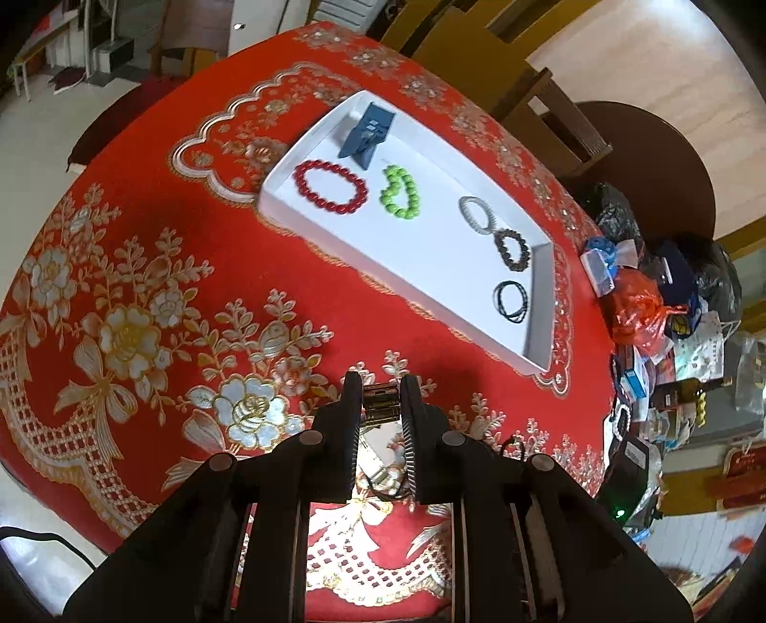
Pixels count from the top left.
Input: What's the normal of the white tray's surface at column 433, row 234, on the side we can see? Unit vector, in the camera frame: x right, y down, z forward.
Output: [0.47, -0.26, -0.85]
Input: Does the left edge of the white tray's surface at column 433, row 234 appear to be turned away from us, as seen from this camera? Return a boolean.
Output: false
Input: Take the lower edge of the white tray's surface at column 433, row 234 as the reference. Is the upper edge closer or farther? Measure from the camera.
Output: farther
